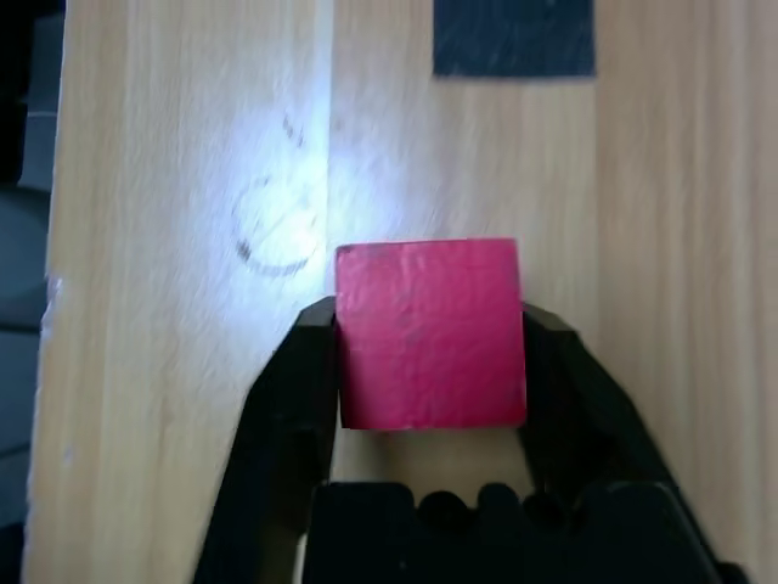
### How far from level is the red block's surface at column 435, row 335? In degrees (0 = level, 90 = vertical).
4°.

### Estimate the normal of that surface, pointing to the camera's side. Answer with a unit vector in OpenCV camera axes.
x=-0.03, y=-0.09, z=-1.00

